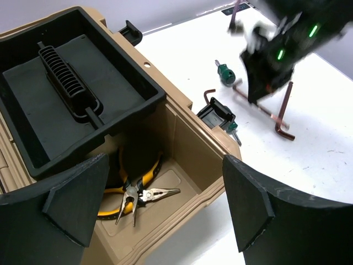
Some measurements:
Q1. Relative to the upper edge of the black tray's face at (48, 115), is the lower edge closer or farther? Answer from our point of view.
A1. closer

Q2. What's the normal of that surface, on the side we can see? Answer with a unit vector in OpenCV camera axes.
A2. x=0.01, y=-0.48, z=-0.88

